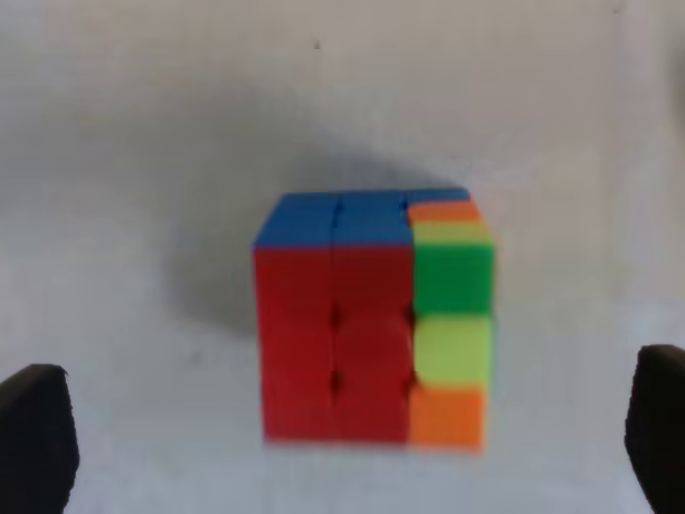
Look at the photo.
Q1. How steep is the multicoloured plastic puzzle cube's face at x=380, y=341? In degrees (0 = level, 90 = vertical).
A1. 0°

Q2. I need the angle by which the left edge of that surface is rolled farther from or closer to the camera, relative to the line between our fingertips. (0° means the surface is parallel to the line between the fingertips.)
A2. farther from the camera by 4°

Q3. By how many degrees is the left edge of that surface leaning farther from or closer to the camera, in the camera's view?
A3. 0°

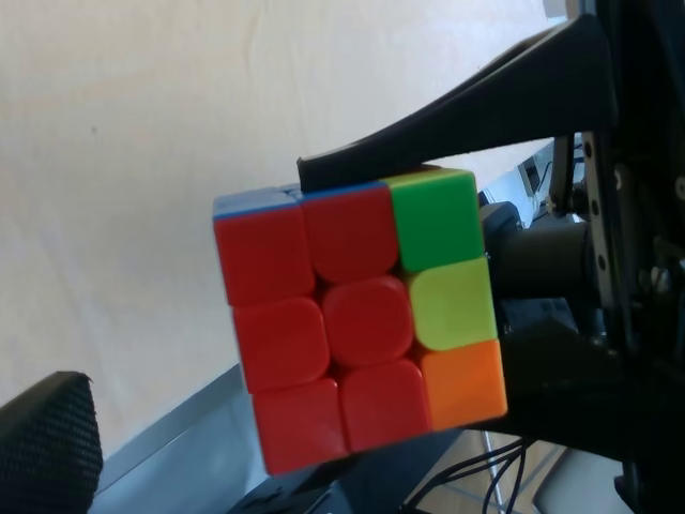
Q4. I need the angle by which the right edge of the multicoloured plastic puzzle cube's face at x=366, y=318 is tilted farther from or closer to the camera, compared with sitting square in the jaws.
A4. farther from the camera by 7°

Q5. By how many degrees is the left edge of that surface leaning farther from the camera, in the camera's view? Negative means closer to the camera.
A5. -9

